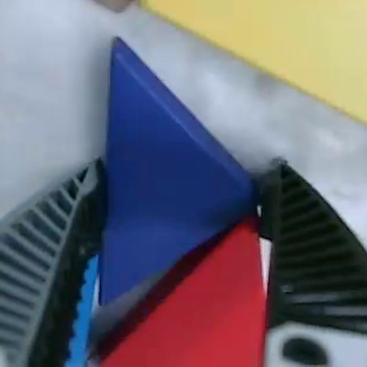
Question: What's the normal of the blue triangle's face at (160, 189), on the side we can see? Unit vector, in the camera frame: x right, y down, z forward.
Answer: [0.06, 0.63, -0.78]

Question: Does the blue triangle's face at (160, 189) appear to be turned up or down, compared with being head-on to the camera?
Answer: down

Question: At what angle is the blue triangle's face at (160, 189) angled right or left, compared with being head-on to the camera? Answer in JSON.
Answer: {"direction": "right", "degrees": 2}

